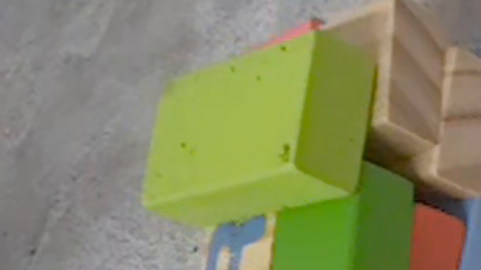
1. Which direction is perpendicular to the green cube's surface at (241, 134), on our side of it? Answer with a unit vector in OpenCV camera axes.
[-0.84, -0.31, -0.44]
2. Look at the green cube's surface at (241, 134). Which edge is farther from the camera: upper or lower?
upper
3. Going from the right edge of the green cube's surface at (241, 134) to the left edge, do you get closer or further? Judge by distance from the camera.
further
